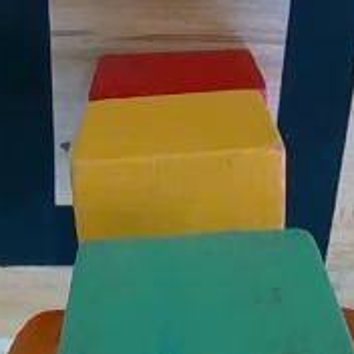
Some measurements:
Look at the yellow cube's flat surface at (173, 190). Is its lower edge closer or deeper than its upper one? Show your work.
Normal (right, down, forward): [0.02, 0.31, -0.95]
Result: Deeper.
